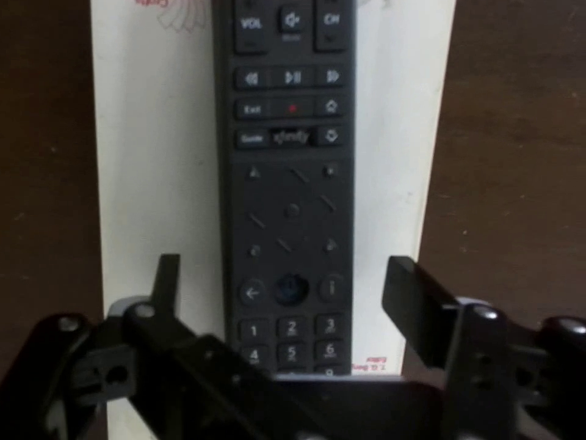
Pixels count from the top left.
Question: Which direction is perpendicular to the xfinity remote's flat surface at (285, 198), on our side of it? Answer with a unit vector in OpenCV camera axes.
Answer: [0.25, 0.21, -0.94]

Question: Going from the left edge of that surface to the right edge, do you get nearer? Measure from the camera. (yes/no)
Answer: no

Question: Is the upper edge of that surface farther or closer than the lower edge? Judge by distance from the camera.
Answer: closer

